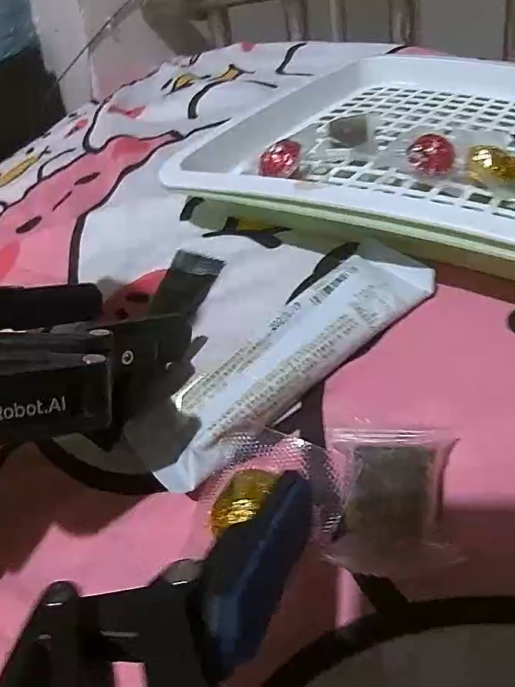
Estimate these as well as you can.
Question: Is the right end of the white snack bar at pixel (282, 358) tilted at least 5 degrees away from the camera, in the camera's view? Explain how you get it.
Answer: Ends: right (422, 254); left (150, 469)
Axis, left to right (right, down, forward): x=0.79, y=-0.58, z=0.22
Result: yes

